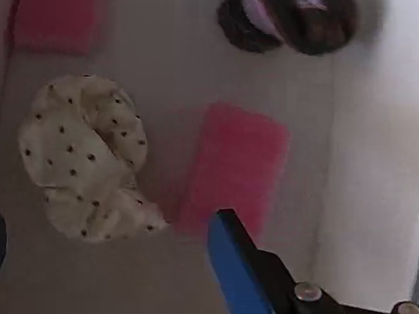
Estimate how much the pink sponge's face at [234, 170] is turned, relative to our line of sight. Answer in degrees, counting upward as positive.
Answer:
0
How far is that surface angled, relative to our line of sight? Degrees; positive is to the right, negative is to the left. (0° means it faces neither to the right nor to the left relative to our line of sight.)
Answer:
16
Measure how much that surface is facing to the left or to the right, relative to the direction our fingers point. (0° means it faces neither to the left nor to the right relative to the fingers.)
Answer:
4° to the left.
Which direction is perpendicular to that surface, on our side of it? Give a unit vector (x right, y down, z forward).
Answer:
x=0.22, y=-0.04, z=-0.98
